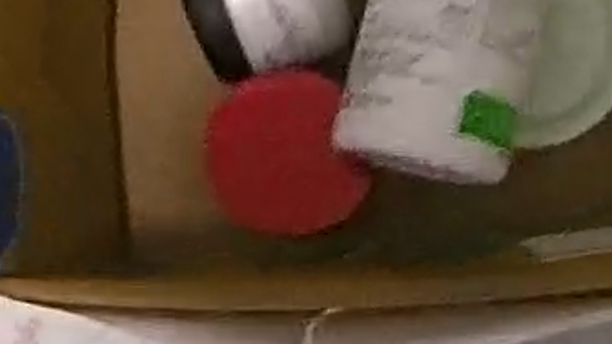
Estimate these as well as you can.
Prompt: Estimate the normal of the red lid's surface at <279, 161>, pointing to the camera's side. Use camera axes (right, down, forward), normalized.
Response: [-0.12, 0.04, -0.99]

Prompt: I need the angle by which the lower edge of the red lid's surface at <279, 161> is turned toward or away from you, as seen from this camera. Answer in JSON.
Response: {"direction": "away", "degrees": 1}

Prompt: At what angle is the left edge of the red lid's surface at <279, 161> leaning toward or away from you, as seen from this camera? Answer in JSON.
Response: {"direction": "away", "degrees": 8}

